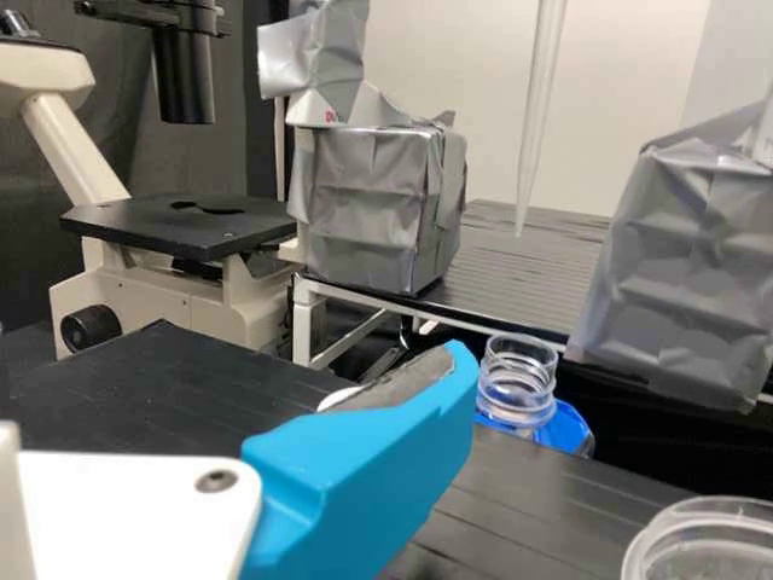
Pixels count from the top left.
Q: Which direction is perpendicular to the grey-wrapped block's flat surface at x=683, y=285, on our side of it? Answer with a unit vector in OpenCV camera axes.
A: x=-0.44, y=0.29, z=-0.85
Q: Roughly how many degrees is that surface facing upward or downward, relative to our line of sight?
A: down by 16°
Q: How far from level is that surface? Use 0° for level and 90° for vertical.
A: 5°
